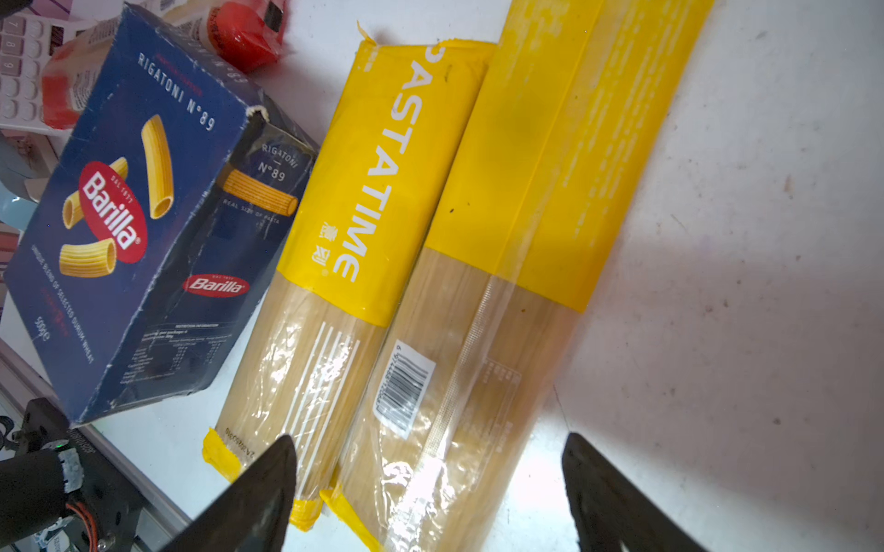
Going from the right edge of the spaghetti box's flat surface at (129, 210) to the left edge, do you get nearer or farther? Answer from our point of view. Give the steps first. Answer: Normal (right, down, forward): x=-0.29, y=-0.10, z=-0.95
Result: Farther
